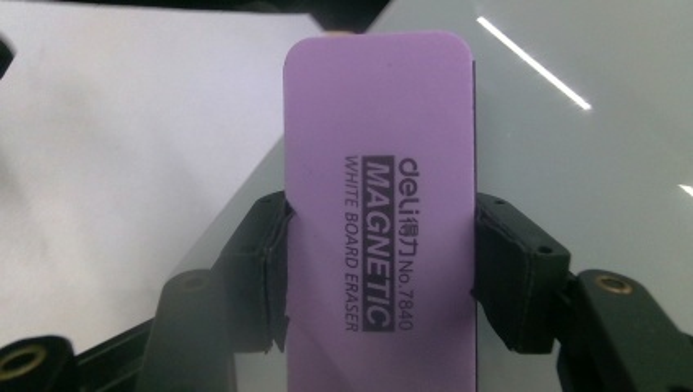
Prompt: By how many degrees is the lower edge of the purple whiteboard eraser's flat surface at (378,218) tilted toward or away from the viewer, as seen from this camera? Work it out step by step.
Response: Normal (right, down, forward): x=-0.10, y=-0.07, z=-0.99
Result: 0 degrees

